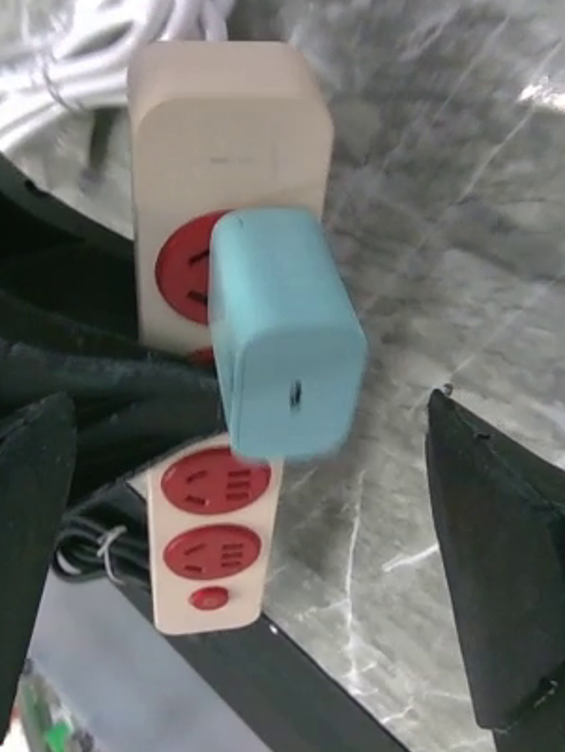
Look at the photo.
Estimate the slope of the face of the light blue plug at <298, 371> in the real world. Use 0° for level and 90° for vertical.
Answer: 53°.
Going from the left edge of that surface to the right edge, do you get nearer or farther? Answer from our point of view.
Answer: Farther.
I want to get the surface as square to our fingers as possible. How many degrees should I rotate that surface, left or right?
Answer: Turn it 9° left.
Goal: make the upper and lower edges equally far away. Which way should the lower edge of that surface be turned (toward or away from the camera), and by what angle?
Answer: Turn it 45° toward the camera.
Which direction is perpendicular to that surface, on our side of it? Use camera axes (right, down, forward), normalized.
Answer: x=0.16, y=0.70, z=-0.70
